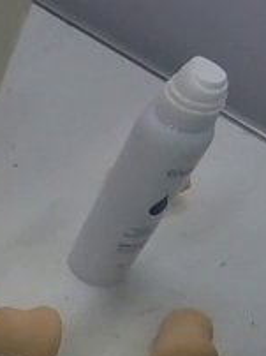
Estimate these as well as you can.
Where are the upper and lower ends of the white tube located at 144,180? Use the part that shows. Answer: 212,62 and 85,282
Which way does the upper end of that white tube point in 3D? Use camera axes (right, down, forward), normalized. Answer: [0.37, -0.74, -0.56]
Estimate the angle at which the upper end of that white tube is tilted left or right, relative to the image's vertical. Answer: Right by 30 deg.
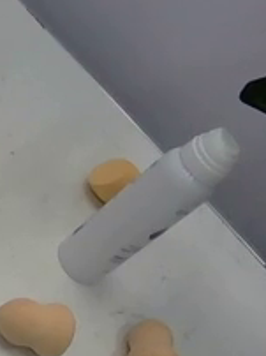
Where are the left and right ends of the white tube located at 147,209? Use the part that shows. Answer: 66,273 and 235,140
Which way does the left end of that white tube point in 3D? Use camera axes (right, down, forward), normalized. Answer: [-0.67, 0.57, 0.48]
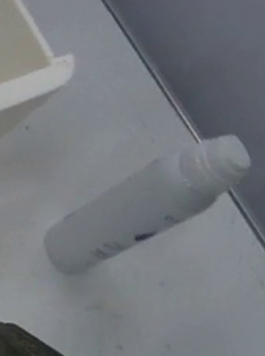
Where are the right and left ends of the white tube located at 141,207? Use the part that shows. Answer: 245,148 and 50,259
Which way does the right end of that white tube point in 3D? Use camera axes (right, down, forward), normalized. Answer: [0.69, -0.45, -0.57]
